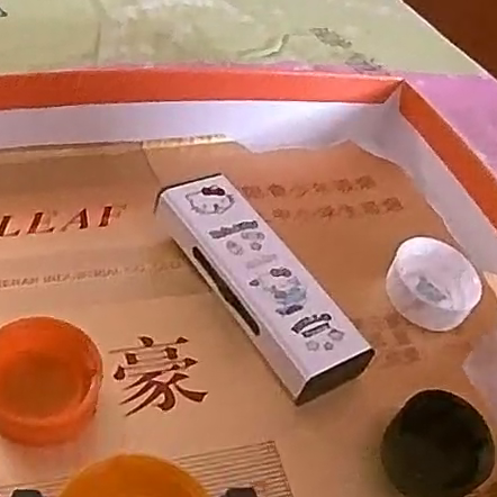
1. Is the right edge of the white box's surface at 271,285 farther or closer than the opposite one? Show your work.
Normal (right, down, forward): (0.21, -0.69, -0.69)
Result: farther
